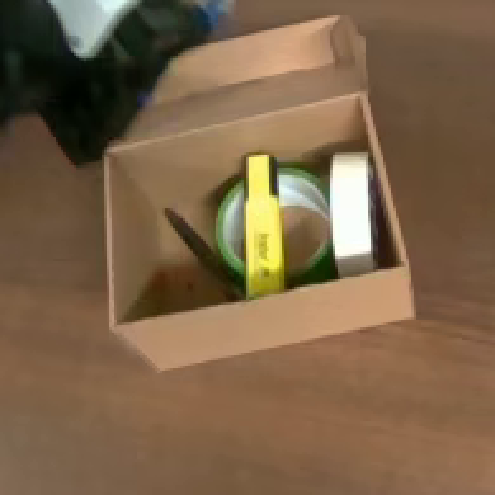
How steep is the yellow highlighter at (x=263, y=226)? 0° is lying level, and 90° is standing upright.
9°
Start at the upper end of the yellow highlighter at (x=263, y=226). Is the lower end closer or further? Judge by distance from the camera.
Closer
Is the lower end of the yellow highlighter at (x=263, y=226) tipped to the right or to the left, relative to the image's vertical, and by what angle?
3° to the right
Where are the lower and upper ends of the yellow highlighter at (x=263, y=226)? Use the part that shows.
(x=266, y=297) and (x=260, y=155)
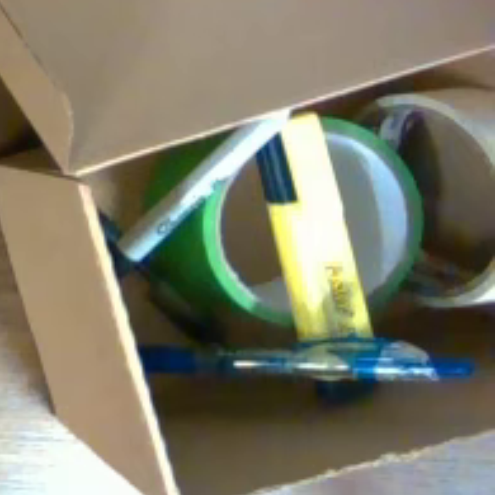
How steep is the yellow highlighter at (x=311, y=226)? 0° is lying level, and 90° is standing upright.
3°
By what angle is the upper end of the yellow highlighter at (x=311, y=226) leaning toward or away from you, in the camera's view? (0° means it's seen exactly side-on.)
19° toward me
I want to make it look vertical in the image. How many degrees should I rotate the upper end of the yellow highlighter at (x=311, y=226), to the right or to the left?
Turn it 13° to the right
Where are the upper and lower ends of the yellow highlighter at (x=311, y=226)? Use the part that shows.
(x=285, y=117) and (x=338, y=340)
